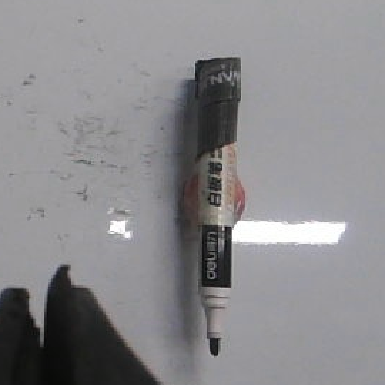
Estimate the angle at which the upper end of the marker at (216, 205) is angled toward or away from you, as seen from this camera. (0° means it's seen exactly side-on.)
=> Away by 6°.
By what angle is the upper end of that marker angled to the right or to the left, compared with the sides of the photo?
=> Right by 1°.
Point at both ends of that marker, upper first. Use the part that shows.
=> (219, 58) and (213, 355)
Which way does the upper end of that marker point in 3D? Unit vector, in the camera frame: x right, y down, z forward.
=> x=0.03, y=-0.99, z=0.11
